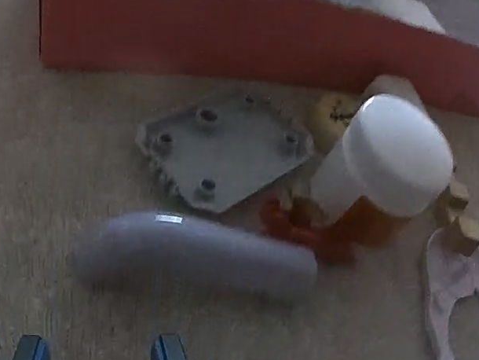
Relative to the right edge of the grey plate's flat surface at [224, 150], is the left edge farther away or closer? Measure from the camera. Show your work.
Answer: Normal (right, down, forward): (0.29, -0.61, -0.73)
Result: closer
